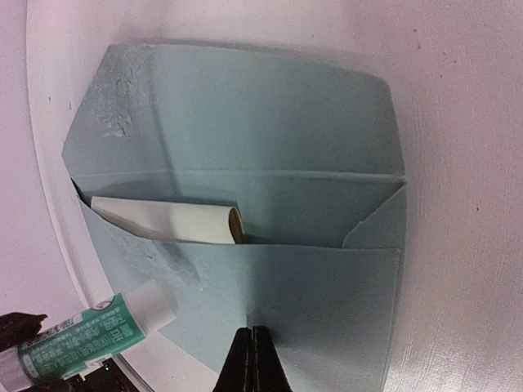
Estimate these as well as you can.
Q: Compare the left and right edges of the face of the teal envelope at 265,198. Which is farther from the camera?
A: left
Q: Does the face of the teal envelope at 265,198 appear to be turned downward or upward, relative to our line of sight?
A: down
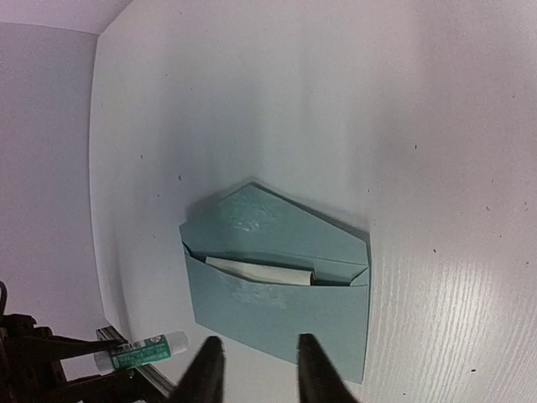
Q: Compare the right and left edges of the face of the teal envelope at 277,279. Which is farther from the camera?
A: left
